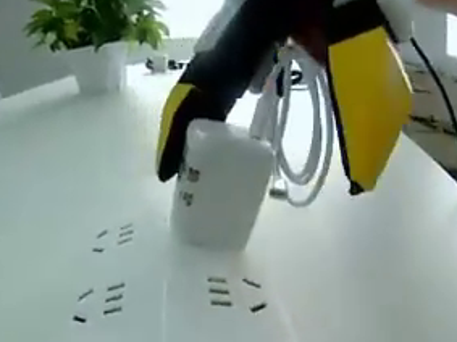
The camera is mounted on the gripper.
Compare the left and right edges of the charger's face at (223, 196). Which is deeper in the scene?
The right edge.
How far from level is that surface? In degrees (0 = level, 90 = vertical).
89 degrees.
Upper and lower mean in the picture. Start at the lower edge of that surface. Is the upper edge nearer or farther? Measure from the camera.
Nearer.
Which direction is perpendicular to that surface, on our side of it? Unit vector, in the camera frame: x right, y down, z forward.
(0.18, 0.37, -0.91)
